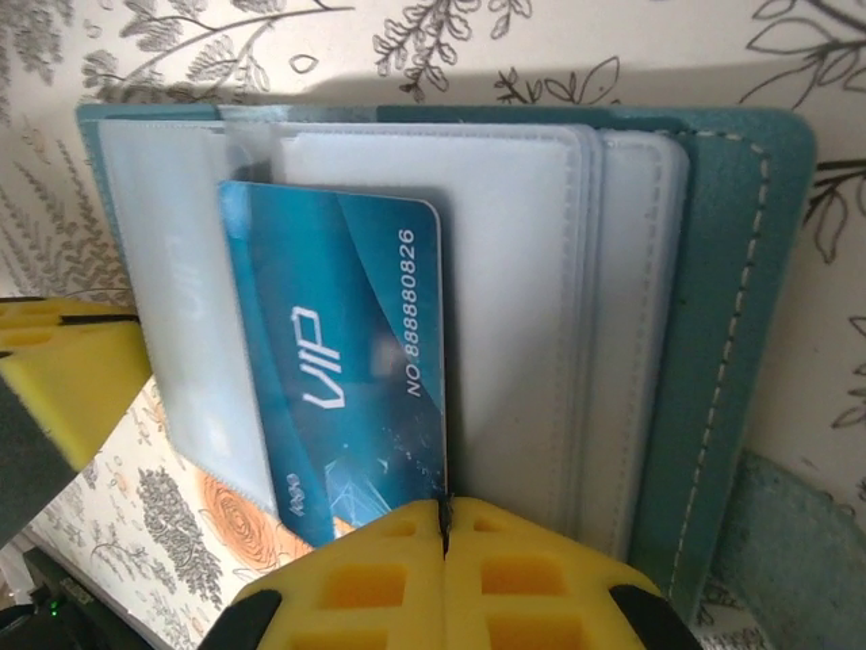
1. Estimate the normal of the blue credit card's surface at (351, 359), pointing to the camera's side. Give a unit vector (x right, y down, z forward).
[-0.60, 0.31, -0.73]
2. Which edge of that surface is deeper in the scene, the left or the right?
left
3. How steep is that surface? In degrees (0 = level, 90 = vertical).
1 degree
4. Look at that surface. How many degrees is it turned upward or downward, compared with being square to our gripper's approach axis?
3 degrees up
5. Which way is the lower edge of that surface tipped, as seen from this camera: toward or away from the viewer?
away
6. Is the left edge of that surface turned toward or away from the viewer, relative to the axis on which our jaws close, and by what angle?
37 degrees away
